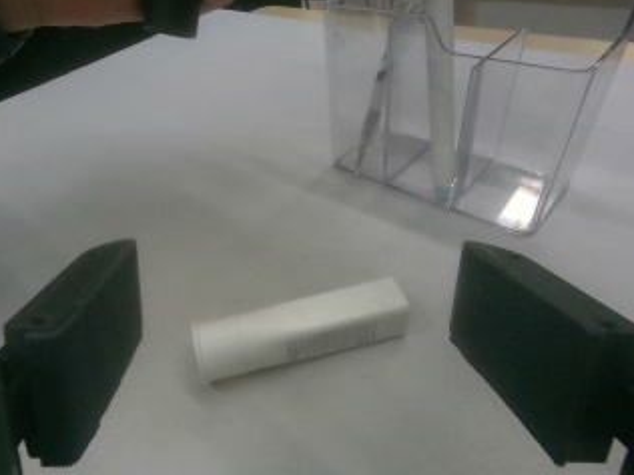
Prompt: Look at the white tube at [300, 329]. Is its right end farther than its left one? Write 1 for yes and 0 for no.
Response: 1

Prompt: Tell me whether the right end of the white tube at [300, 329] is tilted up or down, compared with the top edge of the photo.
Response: Up

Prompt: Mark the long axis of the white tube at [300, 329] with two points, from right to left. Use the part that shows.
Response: [406, 299] and [196, 358]

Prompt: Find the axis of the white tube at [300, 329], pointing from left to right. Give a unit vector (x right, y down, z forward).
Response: [0.94, -0.24, 0.25]

